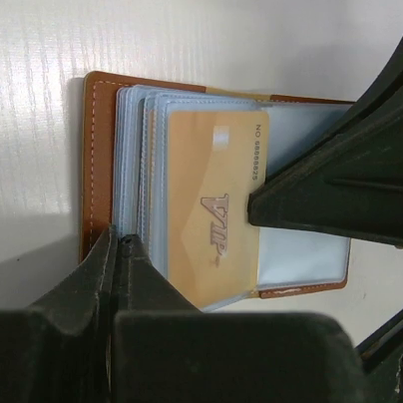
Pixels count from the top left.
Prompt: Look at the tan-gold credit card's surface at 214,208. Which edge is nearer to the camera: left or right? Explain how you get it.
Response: Normal (right, down, forward): (0.66, 0.17, -0.73)
Result: the left edge

